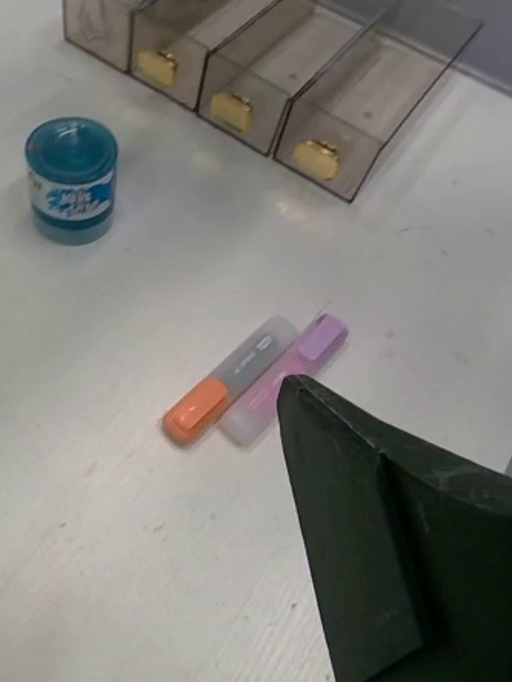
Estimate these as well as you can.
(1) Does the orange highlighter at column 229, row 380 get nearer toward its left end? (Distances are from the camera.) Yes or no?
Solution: Yes
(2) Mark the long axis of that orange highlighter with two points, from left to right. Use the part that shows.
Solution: column 170, row 438 and column 289, row 321
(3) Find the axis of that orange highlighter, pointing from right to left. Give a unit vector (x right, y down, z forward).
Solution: [-0.59, 0.58, -0.56]
